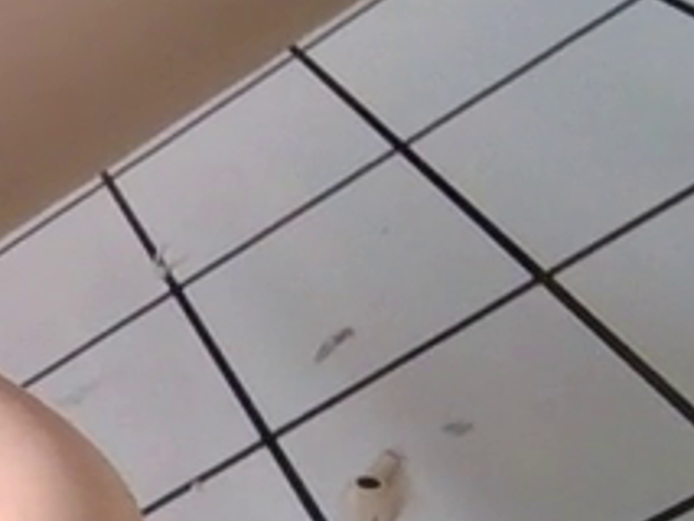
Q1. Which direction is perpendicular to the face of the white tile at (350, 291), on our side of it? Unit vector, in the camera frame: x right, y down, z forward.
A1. [-0.37, -0.68, -0.64]

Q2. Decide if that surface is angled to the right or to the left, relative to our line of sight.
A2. to the left

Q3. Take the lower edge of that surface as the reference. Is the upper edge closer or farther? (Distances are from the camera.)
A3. farther

